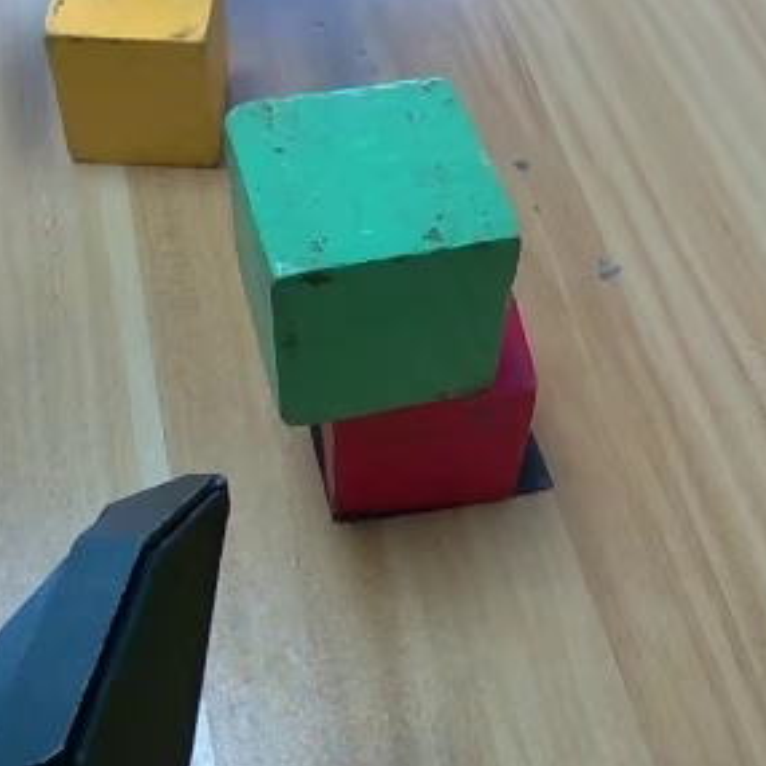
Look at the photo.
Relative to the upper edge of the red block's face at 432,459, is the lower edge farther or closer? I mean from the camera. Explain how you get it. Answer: Normal (right, down, forward): x=0.16, y=0.76, z=-0.64
Result: Farther
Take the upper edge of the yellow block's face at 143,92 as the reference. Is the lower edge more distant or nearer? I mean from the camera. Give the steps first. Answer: Normal (right, down, forward): x=-0.01, y=0.78, z=-0.62
Result: More distant
